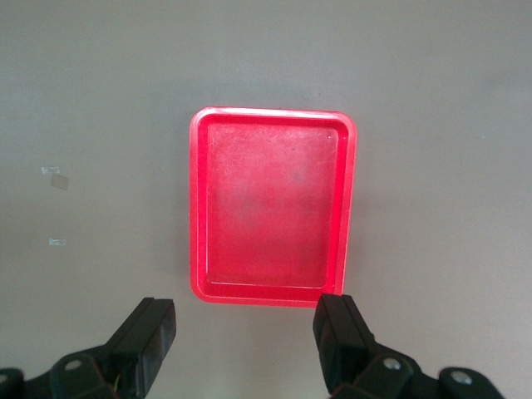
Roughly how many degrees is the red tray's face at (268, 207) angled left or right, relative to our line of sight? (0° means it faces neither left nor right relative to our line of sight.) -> 2° left
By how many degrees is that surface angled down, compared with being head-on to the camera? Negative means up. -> 12
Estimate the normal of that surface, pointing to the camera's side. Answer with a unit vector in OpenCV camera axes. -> x=-0.03, y=0.19, z=-0.98
